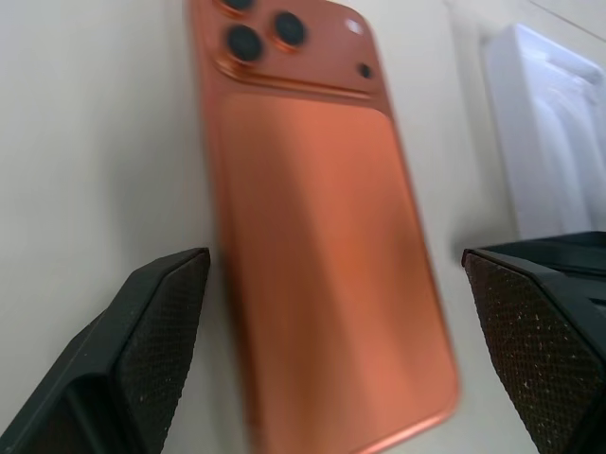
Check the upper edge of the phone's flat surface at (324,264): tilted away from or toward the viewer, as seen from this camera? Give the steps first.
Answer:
Normal (right, down, forward): [0.49, -0.25, -0.83]
Result: away from the viewer
